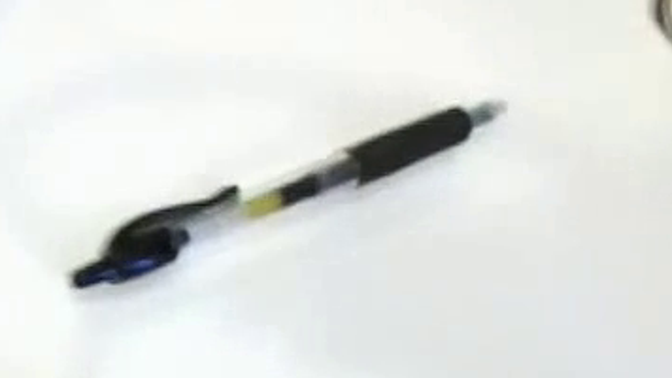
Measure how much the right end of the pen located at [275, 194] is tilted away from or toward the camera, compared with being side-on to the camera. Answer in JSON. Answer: {"direction": "away", "degrees": 31}
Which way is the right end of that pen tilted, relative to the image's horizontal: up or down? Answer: Up
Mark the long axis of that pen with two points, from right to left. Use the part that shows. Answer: [504, 109] and [68, 271]
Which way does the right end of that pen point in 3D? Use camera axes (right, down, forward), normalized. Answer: (0.80, -0.27, 0.54)
